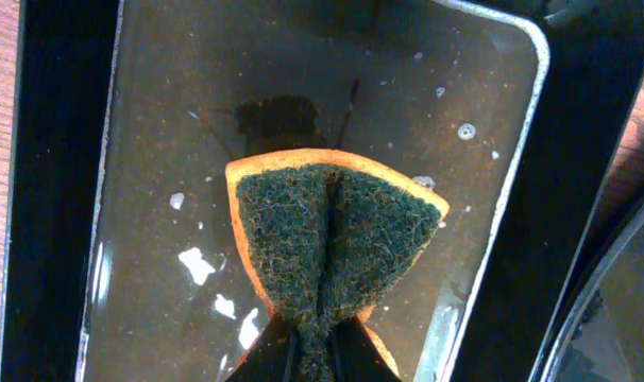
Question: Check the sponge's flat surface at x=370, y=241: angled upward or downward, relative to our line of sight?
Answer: Up.

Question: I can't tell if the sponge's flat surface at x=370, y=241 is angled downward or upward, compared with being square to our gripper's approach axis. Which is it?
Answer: Up.

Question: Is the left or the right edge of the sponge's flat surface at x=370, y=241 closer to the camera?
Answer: The left edge.

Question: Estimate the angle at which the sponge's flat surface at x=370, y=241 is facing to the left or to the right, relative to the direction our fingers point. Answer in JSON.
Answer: {"direction": "right", "degrees": 6}

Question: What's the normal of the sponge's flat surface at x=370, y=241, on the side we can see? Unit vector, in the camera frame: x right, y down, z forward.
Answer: [0.11, -0.31, -0.95]

